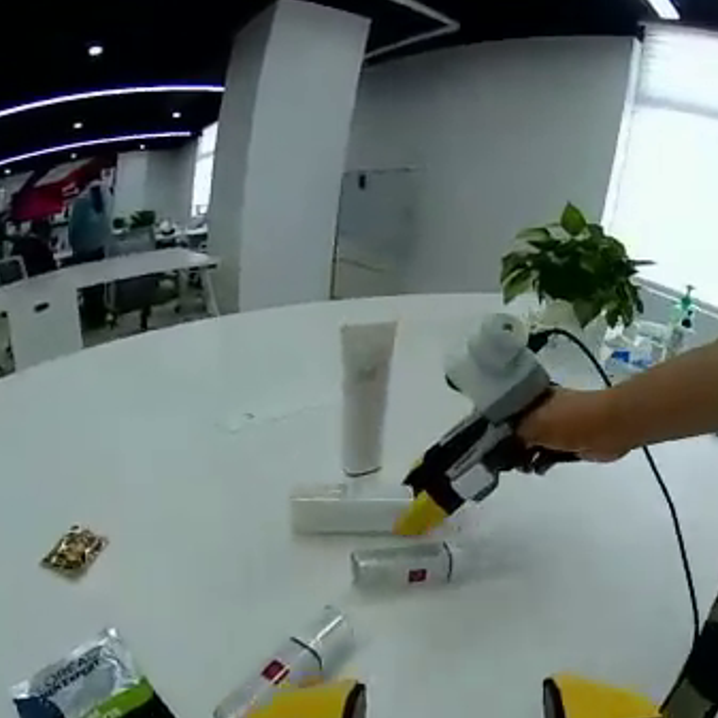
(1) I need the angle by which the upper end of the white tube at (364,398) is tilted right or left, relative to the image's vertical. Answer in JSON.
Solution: {"direction": "right", "degrees": 3}
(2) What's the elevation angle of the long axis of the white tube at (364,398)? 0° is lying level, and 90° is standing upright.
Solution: 84 degrees
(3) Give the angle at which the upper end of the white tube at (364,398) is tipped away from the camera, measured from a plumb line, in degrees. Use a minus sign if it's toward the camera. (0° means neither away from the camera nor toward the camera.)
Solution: 6
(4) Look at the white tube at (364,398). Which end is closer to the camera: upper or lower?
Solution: Upper
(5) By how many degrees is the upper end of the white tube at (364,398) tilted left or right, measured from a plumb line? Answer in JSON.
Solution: {"direction": "left", "degrees": 1}
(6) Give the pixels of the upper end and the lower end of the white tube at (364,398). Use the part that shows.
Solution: (369,321) and (361,476)
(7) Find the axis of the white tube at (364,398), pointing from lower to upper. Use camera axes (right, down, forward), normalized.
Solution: [0.05, -0.97, -0.23]
